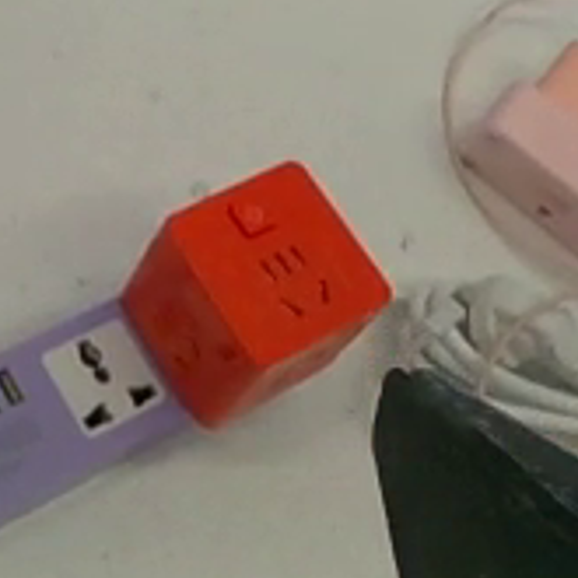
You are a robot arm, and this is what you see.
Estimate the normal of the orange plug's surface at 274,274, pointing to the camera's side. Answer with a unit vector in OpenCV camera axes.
x=0.35, y=-0.41, z=-0.84

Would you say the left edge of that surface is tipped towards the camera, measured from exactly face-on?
yes

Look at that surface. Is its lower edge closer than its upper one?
yes

